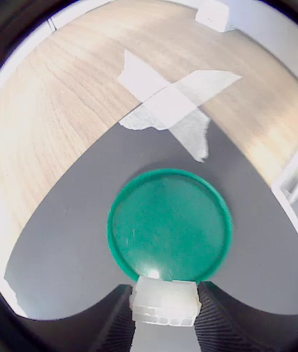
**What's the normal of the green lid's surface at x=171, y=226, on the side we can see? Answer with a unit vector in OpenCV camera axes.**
[-0.09, -0.12, -0.99]

